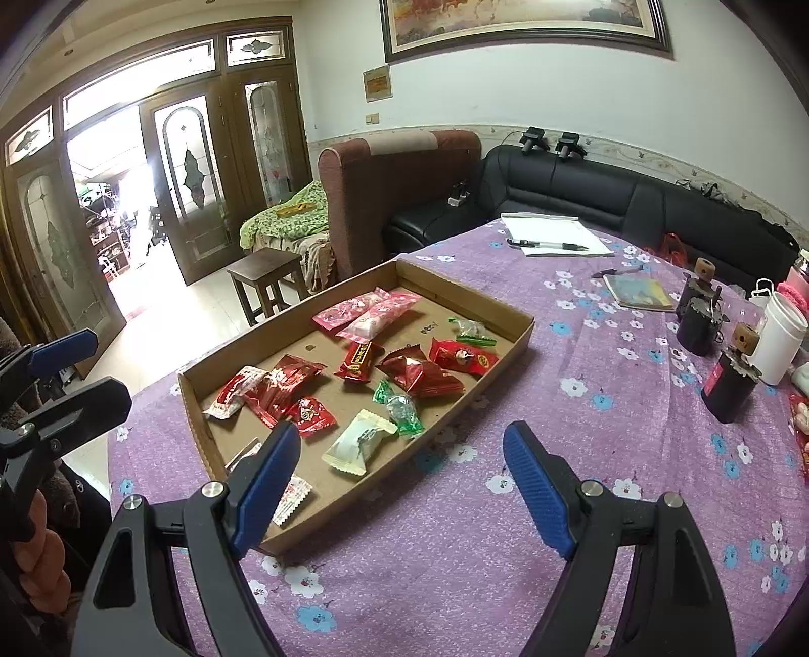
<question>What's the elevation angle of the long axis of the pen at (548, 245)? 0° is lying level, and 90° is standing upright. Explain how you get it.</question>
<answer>Ends: right (588, 248); left (507, 243)
Axis, left to right (right, down, forward): (0.98, 0.02, -0.20)
Up: (-0.06, -0.79, -0.61)
Result: 2 degrees</answer>
